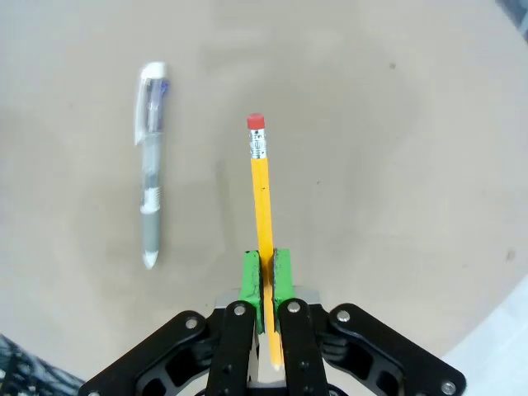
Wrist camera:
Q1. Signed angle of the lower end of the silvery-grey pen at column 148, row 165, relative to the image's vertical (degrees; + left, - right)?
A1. -1

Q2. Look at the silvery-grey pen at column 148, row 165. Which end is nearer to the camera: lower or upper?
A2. Upper.

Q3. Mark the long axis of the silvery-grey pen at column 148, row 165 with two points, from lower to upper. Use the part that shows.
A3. column 155, row 268 and column 151, row 62

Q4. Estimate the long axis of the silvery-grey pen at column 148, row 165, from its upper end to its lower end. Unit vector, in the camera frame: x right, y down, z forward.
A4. x=-0.12, y=0.90, z=0.42

